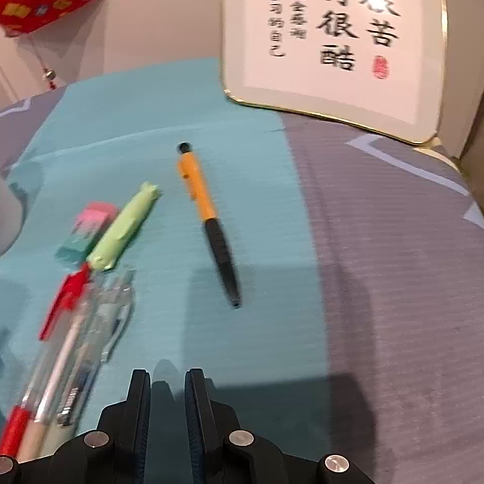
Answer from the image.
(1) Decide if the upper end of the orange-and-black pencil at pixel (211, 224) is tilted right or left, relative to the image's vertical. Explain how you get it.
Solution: Ends: upper (180, 143); lower (238, 307)
Result: Left
